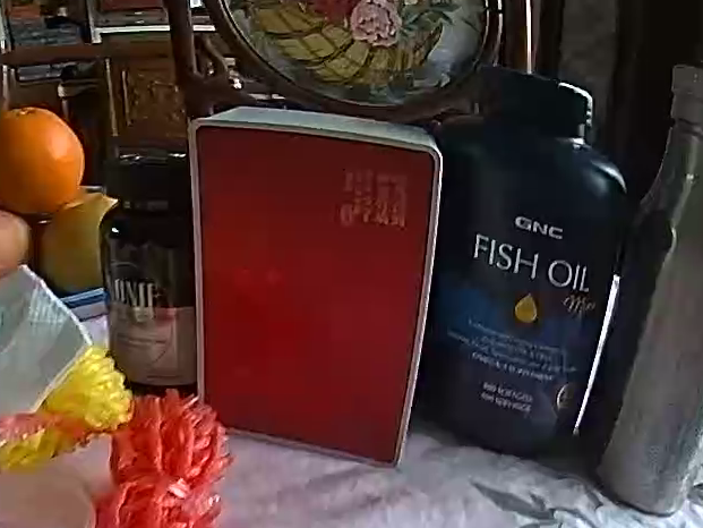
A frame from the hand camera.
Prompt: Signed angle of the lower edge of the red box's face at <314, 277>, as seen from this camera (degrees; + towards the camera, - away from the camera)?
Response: -17

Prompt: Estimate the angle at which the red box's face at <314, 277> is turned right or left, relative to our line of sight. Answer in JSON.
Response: {"direction": "left", "degrees": 8}

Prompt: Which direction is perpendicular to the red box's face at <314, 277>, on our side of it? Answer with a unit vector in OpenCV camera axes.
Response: (-0.08, 0.27, -0.96)

